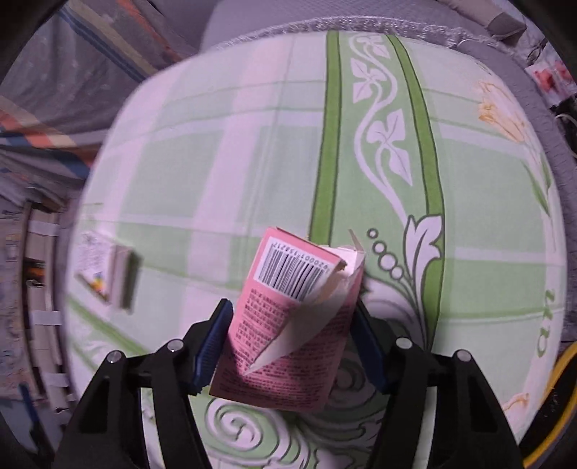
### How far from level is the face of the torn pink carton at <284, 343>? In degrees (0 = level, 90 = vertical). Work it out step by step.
Normal (right, down, forward): (0.13, 0.06, -0.99)
Up: (-0.22, -0.22, -0.95)
Result: 26°.

